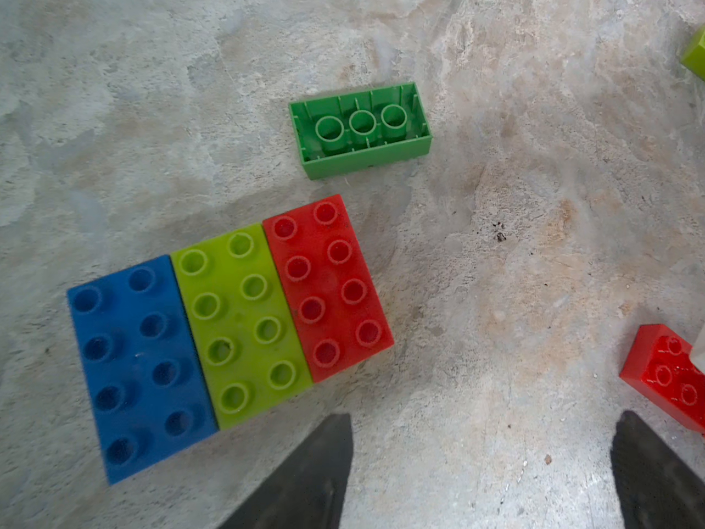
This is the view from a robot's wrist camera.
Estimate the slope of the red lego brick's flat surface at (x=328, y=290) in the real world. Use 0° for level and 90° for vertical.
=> 2 deg.
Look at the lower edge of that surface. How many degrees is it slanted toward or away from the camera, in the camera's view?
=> 7 deg toward the camera.
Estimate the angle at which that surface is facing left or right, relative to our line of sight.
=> 7 deg left.
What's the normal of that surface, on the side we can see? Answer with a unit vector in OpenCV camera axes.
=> [-0.07, -0.18, -0.98]
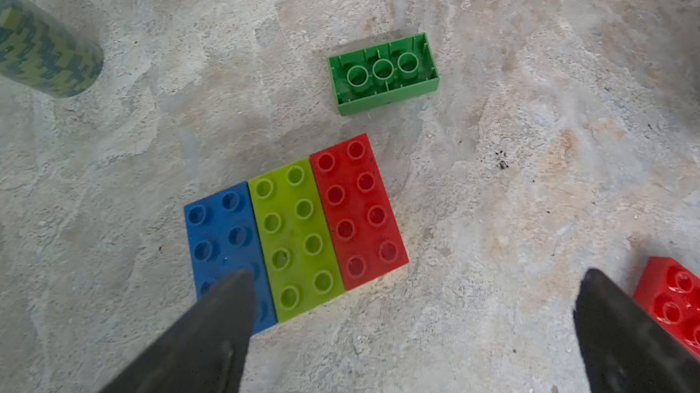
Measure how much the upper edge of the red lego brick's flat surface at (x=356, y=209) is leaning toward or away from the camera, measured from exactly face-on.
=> 6 deg away from the camera.
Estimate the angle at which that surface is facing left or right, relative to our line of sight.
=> 4 deg left.
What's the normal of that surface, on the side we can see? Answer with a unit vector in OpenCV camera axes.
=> [-0.09, -0.13, -0.99]
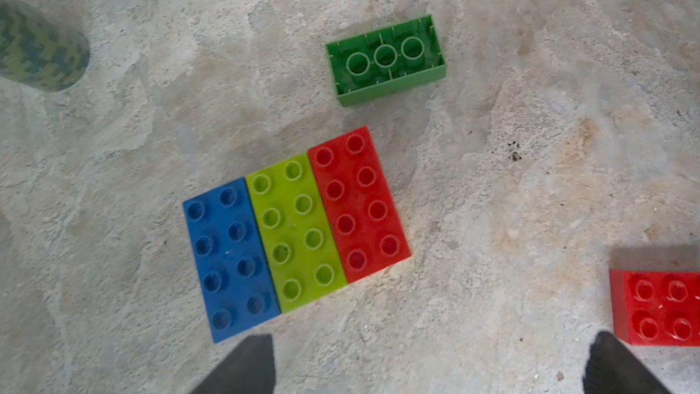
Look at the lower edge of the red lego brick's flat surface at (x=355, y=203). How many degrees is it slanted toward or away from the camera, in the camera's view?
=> 4 deg toward the camera.
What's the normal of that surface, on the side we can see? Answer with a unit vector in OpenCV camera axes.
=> [-0.17, -0.08, -0.98]
